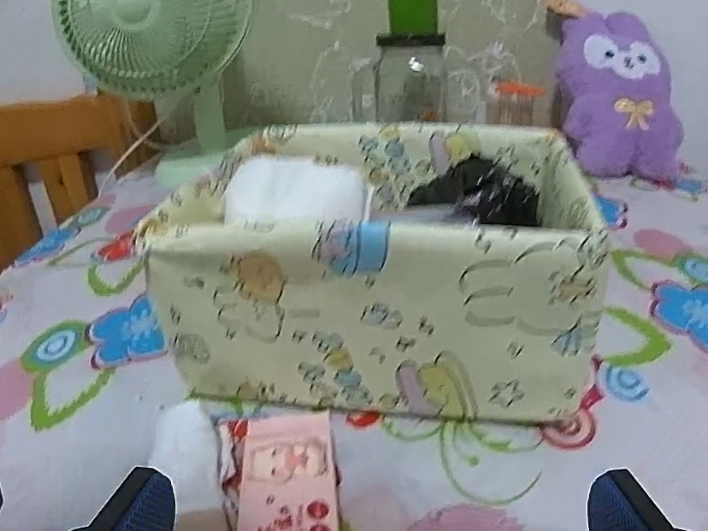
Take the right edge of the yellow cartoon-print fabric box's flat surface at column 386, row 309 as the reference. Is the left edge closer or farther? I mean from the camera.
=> farther
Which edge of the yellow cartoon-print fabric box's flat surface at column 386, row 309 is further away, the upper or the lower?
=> the lower edge
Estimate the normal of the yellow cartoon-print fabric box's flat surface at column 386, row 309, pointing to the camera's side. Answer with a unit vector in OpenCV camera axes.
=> [-0.21, 0.50, -0.84]
